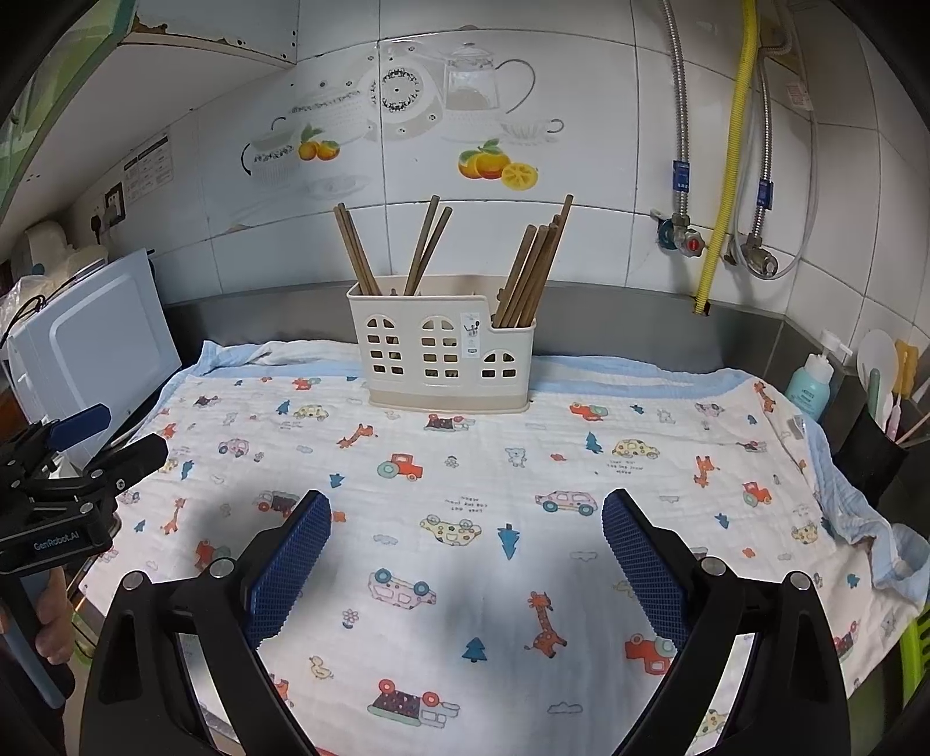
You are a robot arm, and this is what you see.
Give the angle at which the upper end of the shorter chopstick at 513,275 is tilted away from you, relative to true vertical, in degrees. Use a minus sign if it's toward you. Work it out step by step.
Ends: upper 533,225; lower 494,325
Axis, lower to upper (right, down, forward): x=0.17, y=-0.49, z=-0.86
Up: x=-0.02, y=-0.83, z=-0.55
Result: -26

